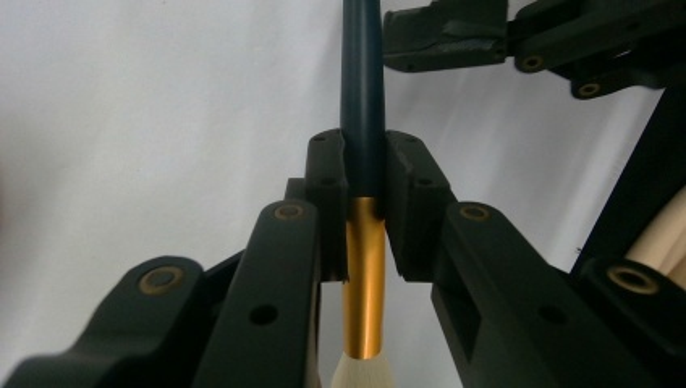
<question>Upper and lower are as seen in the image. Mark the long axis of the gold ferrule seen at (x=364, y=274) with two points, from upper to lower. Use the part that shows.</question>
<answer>(x=365, y=198) and (x=364, y=358)</answer>
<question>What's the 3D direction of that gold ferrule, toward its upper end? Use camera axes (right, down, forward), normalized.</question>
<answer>[0.00, -0.99, -0.16]</answer>
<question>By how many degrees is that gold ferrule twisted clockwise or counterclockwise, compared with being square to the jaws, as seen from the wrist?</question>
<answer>0°</answer>
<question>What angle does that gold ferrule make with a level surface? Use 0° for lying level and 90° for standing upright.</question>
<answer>2°</answer>
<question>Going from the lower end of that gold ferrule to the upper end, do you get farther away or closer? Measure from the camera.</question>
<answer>closer</answer>
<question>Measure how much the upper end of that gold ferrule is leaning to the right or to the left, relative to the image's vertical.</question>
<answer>0°</answer>
